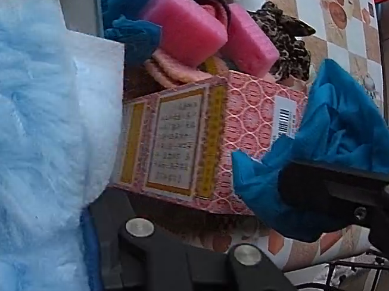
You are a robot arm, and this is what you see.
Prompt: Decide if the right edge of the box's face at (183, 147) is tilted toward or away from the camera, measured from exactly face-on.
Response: Toward.

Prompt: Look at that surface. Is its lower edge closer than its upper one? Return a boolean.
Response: True

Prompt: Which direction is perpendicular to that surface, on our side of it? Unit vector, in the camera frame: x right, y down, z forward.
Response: [-0.81, -0.15, -0.57]

